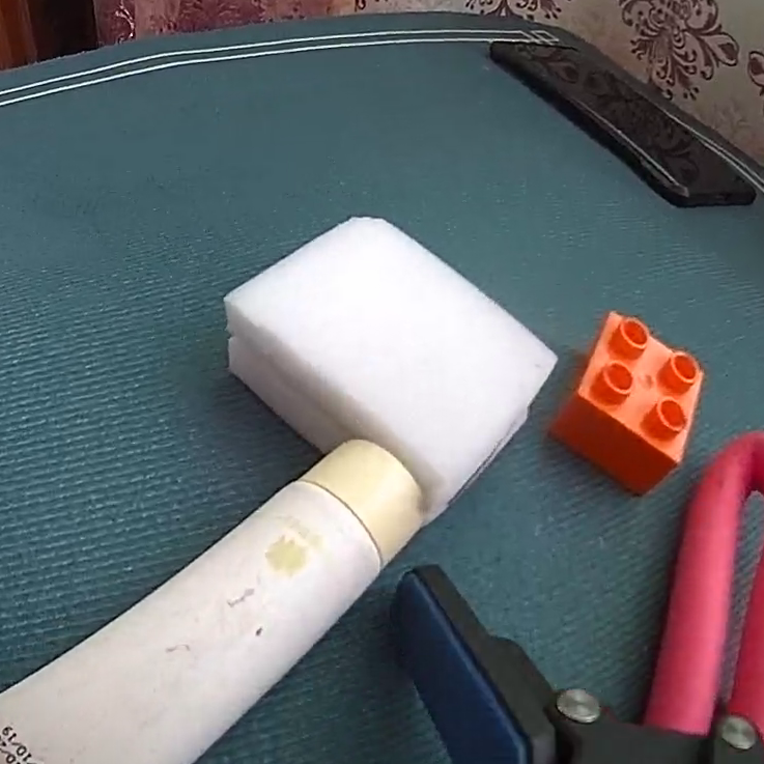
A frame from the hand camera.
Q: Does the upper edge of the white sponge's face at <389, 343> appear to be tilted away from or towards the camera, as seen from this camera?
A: away
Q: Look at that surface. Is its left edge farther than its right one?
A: nope
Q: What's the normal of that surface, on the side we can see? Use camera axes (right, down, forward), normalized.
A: (0.21, -0.54, -0.82)
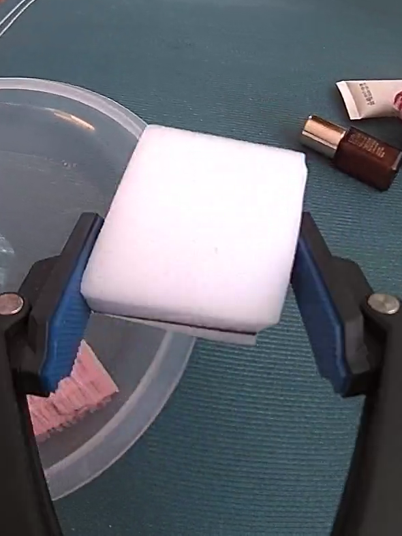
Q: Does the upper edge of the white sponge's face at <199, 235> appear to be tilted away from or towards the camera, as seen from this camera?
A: away
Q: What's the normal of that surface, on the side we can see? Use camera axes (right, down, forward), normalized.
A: (0.05, -0.32, -0.95)
